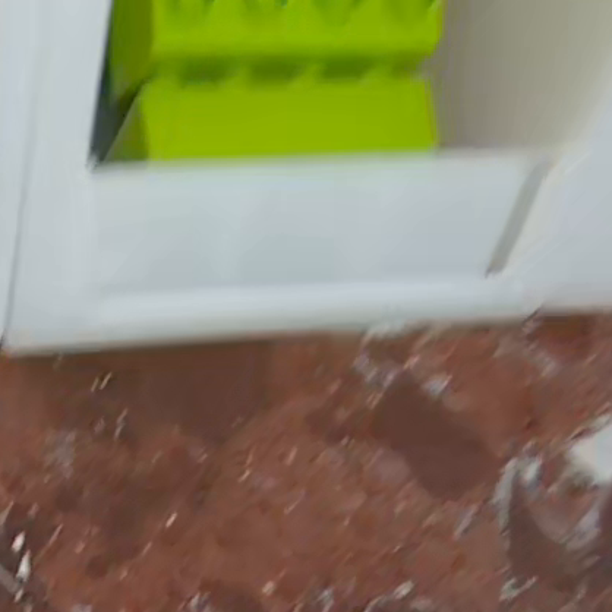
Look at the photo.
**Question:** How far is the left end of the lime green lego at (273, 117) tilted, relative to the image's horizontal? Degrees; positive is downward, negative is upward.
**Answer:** 2

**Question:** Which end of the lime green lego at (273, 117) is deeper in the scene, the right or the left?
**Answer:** Right

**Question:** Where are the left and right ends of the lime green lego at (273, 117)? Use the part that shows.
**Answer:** (116, 122) and (447, 111)

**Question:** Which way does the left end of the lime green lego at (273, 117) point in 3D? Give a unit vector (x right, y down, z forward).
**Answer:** x=-0.85, y=-0.05, z=-0.53

